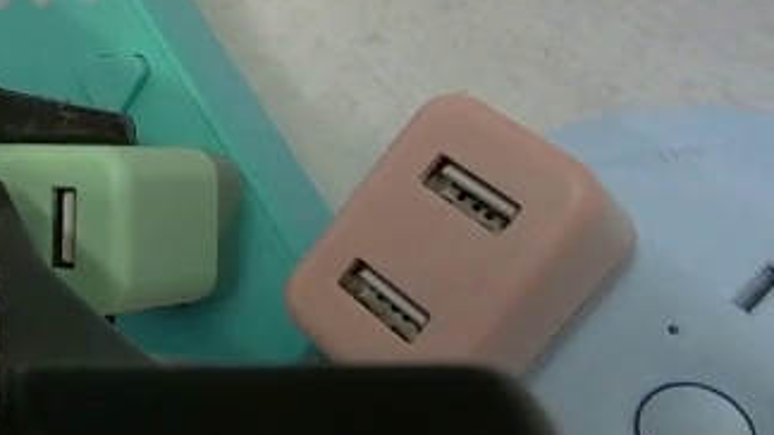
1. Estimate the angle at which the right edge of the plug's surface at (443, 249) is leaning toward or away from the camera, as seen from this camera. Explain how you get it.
Normal (right, down, forward): x=-0.27, y=-0.16, z=-0.95
Result: toward the camera by 13 deg
